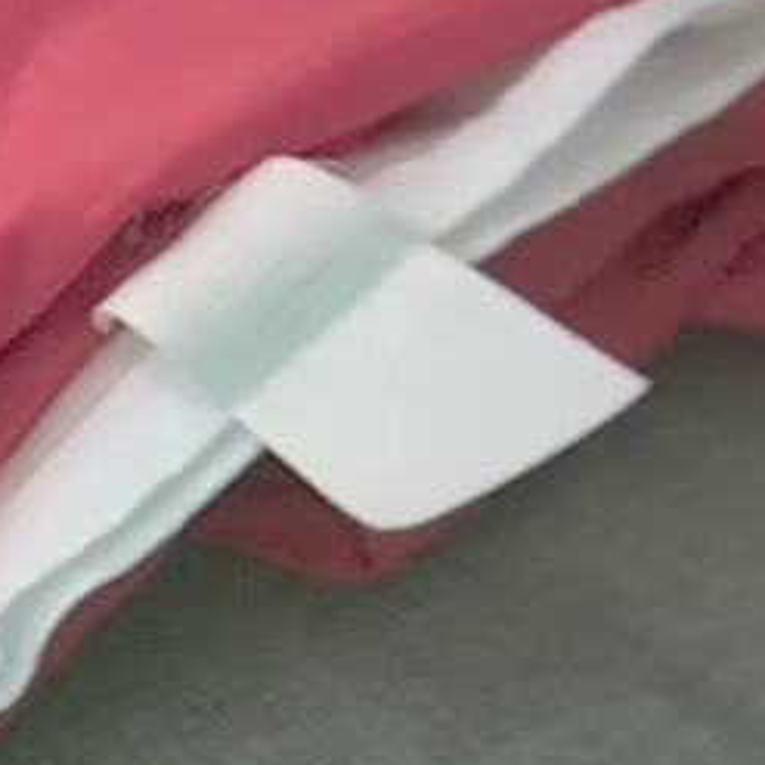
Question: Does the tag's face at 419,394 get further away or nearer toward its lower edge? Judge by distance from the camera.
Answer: Nearer

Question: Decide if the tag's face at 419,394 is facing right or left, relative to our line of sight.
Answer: Left

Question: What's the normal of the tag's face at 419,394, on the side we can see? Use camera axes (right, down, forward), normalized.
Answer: (-0.43, -0.62, -0.66)

